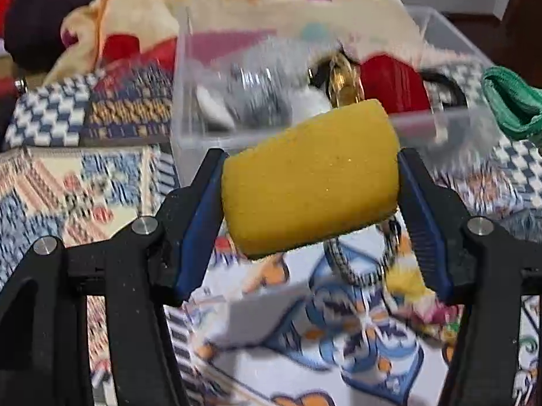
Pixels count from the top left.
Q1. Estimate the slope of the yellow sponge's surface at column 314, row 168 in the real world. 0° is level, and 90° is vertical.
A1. 16°.

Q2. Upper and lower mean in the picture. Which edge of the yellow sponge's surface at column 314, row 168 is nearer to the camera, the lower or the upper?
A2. Lower.

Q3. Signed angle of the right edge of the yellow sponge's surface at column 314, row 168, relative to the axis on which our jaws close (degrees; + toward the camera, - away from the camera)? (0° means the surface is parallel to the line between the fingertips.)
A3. -4

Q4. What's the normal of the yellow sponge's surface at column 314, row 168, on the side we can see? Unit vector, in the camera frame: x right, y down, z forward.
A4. (-0.03, -0.31, -0.95)

